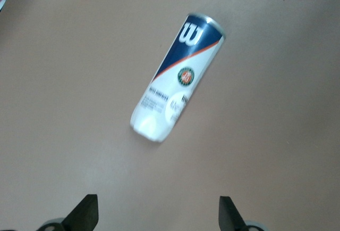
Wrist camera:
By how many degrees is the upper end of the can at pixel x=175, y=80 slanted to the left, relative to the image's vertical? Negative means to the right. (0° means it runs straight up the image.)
-28
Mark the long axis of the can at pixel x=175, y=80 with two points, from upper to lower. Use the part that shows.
x=210, y=17 and x=145, y=137
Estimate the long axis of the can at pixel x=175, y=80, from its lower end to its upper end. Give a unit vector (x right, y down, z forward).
x=0.48, y=-0.87, z=-0.09
